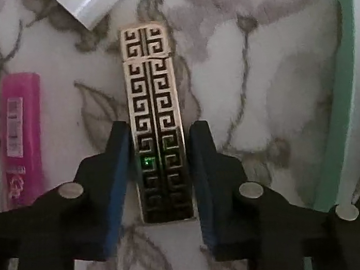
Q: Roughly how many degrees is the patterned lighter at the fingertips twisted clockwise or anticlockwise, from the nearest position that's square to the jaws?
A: 9° anticlockwise.
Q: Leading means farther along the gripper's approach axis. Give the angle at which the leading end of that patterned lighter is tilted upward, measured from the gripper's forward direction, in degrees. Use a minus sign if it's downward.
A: 54
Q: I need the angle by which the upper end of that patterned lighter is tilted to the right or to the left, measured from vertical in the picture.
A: 7° to the left.
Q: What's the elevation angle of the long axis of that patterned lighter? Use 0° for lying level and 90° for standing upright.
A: 1°.
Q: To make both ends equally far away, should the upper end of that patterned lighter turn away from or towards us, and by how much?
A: Turn it 8° towards us.
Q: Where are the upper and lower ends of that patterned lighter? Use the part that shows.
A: (x=143, y=23) and (x=169, y=222)
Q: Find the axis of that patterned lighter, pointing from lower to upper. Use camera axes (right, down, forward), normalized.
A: [-0.14, -0.99, 0.08]
